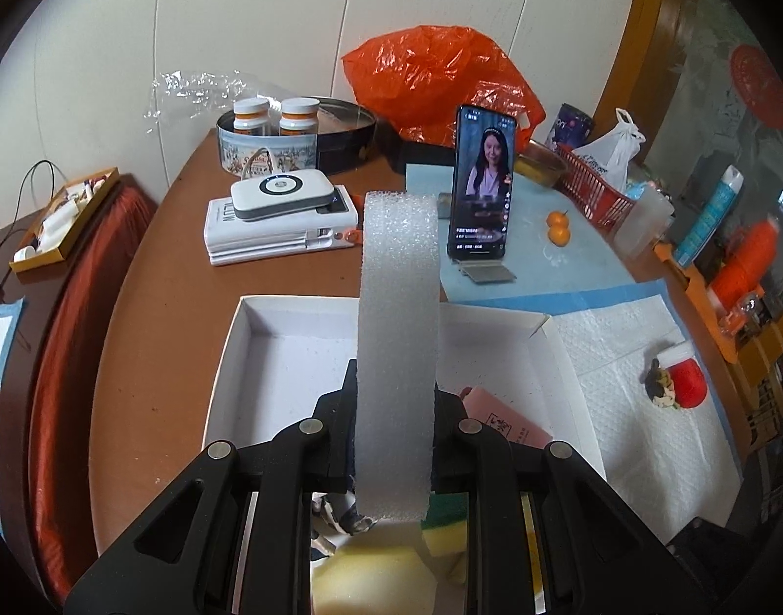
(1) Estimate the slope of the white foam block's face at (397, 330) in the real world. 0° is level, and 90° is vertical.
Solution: 33°
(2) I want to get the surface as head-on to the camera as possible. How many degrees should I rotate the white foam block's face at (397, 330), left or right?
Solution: turn it left by 5°
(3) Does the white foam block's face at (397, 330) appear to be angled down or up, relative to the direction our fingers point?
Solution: up
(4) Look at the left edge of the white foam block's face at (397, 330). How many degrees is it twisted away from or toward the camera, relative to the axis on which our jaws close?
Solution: toward the camera by 3°
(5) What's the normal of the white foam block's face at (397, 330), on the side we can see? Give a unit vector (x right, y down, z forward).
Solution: (0.07, -0.10, -0.99)
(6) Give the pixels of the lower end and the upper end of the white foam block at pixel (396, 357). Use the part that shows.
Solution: (396, 520) and (395, 193)
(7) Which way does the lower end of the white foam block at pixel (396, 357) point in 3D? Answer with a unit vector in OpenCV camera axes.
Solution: (0.00, 1.00, -0.10)
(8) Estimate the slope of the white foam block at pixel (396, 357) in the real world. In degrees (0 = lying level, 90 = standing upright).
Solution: 33°
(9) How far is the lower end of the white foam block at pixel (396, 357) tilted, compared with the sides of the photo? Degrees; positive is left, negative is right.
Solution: 0
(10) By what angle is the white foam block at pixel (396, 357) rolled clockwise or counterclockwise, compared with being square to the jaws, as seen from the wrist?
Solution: 0°
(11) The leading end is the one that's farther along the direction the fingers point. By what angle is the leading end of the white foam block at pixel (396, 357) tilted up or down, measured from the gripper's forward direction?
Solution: up by 67°
